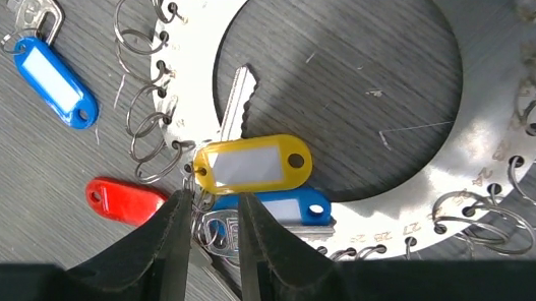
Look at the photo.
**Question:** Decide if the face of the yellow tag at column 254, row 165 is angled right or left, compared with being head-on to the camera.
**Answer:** left

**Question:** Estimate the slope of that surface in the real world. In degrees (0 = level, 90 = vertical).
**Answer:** 5 degrees

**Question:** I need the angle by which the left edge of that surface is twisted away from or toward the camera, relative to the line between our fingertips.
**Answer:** 17 degrees away

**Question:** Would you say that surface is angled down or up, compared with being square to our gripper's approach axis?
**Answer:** up

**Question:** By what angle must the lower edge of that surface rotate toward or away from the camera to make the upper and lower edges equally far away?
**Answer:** turn it 19 degrees toward the camera

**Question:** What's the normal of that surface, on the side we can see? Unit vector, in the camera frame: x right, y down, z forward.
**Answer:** [-0.18, 0.28, -0.94]

